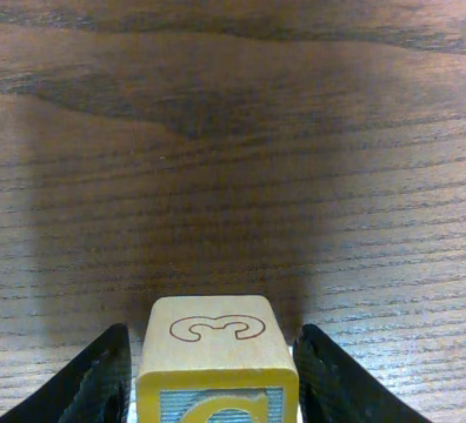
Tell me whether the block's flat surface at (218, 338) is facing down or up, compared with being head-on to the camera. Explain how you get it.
Normal (right, down, forward): [0.01, -0.96, -0.29]
Result: Up.

